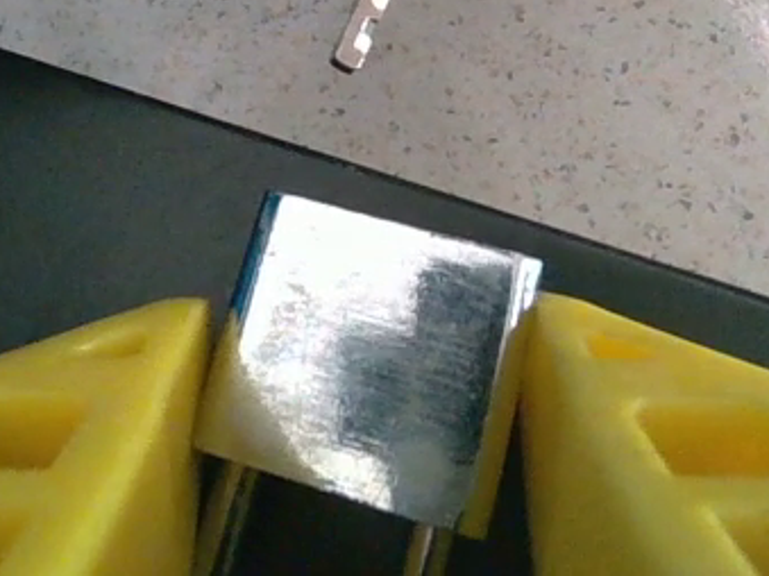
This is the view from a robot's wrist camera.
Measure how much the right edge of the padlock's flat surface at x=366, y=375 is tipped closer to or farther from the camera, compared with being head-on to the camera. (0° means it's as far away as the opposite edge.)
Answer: closer by 4°
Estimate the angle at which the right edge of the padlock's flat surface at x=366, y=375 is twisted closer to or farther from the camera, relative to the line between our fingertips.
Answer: closer by 4°
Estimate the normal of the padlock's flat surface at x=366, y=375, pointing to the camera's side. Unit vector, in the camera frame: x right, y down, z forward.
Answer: (-0.05, -0.04, -1.00)
